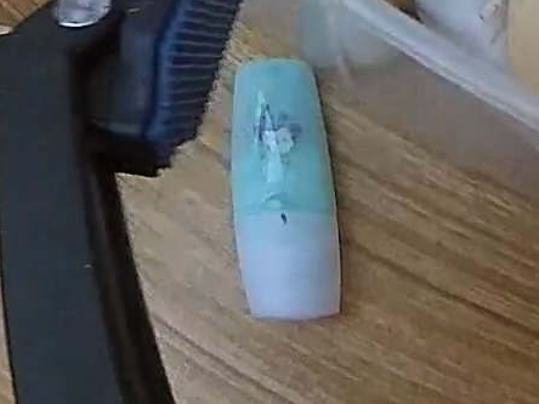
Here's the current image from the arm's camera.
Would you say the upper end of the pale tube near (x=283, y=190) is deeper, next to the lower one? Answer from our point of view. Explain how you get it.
Ends: upper (x=274, y=57); lower (x=296, y=320)
Axis, lower to upper (right, down, forward): x=-0.04, y=-0.98, z=0.20
Result: Yep.
